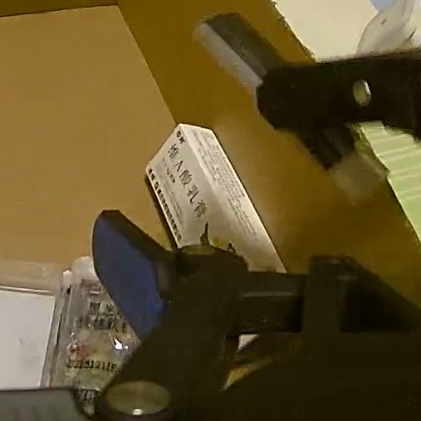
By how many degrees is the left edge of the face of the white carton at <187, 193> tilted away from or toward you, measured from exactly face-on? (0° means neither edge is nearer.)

away by 47°

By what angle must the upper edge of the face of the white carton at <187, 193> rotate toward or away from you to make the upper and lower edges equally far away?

turn it toward me by 3°

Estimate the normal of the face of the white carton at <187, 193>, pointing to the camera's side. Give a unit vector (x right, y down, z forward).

x=-0.71, y=-0.02, z=-0.71

